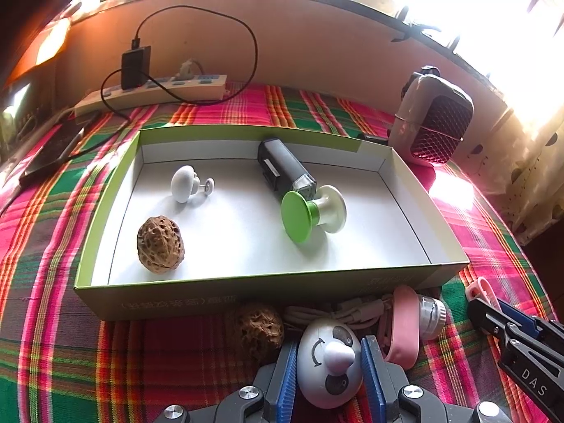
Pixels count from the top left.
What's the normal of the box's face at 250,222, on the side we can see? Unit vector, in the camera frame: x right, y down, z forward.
x=0.19, y=-0.71, z=-0.68
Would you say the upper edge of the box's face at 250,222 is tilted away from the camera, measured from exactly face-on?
Yes.
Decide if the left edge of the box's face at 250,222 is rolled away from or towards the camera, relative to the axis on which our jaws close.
Towards the camera.
